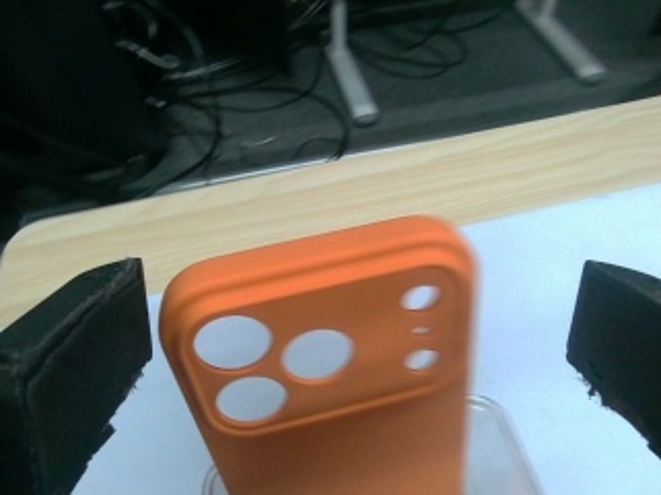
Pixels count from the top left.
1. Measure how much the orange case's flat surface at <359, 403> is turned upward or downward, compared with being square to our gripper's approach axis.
13 deg downward
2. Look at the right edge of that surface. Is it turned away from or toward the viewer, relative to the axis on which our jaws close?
away from the viewer
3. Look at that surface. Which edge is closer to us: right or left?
the left edge
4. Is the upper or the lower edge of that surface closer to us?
the upper edge
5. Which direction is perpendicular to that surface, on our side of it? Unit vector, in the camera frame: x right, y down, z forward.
[0.19, 0.50, -0.85]
